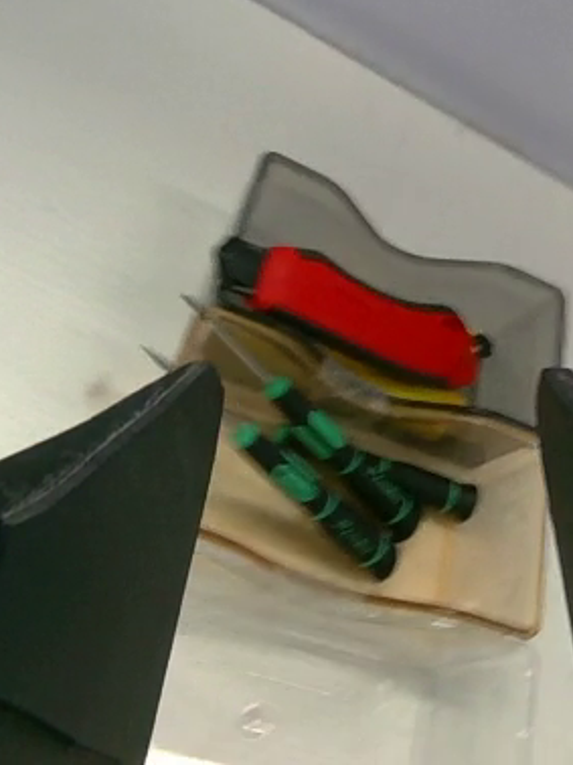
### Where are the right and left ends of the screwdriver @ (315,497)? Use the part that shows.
(393,568) and (238,427)

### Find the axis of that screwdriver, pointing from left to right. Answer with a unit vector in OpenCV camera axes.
[0.64, 0.64, 0.43]

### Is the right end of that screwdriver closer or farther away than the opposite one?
farther away

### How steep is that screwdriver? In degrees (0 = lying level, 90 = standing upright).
22°

